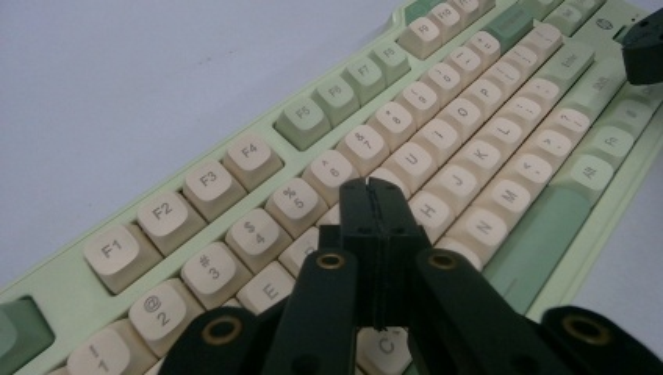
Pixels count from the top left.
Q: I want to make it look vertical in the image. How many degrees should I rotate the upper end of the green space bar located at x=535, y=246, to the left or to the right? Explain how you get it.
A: Ends: upper x=573, y=190; lower x=499, y=300
Result: Turn it 34° to the left.
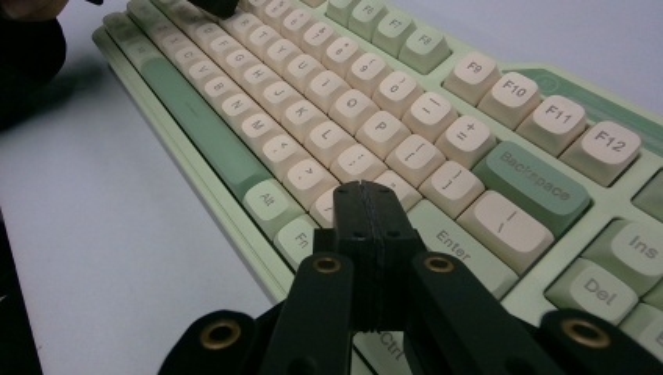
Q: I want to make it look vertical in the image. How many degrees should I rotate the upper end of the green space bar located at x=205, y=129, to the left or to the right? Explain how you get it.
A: Ends: upper x=148, y=61; lower x=254, y=189
Result: Turn it 40° to the right.
